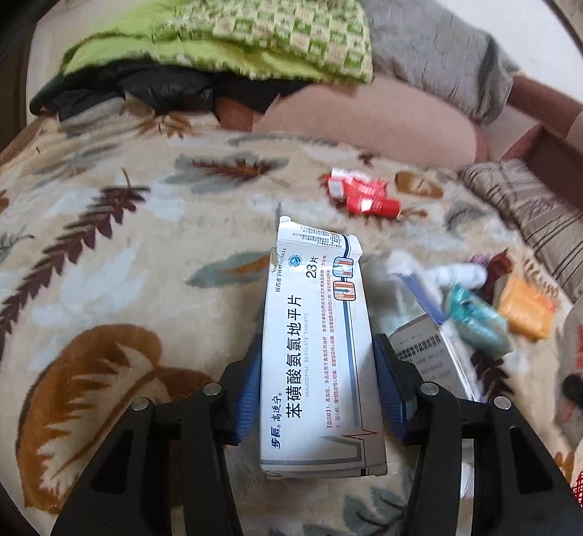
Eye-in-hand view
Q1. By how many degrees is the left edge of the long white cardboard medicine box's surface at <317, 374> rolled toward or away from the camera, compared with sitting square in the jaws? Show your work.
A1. Normal (right, down, forward): [0.09, -0.61, -0.79]
Line between the fingertips: [0.99, 0.01, -0.11]
Result: 10° toward the camera

